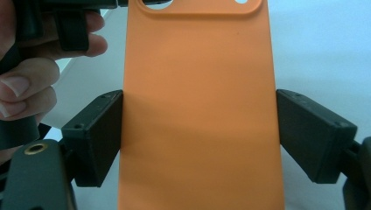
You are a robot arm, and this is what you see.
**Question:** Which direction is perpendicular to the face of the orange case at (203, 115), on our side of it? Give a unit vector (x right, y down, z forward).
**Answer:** (0.03, -0.09, -1.00)

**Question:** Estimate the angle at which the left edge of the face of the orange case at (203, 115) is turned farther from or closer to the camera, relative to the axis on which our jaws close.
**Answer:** 1 degree closer.

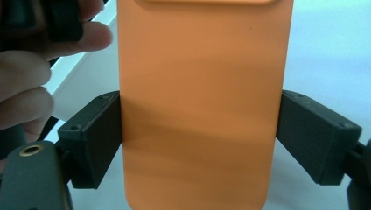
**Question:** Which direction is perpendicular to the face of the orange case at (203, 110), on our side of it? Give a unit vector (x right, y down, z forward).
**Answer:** (-0.04, 0.18, -0.98)

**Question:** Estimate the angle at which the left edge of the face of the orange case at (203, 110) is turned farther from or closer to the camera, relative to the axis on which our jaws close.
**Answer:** 3 degrees farther.

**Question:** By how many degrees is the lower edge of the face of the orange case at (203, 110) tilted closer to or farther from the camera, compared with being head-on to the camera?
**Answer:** 12 degrees farther.

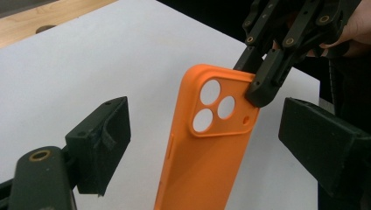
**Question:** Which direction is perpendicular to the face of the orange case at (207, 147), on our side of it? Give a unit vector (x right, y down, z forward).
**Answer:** (0.47, 0.34, -0.82)

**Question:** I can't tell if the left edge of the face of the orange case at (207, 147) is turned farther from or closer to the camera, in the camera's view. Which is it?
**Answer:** Closer.

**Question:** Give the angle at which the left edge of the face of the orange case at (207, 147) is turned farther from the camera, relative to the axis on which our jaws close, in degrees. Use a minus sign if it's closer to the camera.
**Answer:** -28

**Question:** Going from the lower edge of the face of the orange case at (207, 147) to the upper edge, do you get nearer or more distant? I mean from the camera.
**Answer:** Nearer.

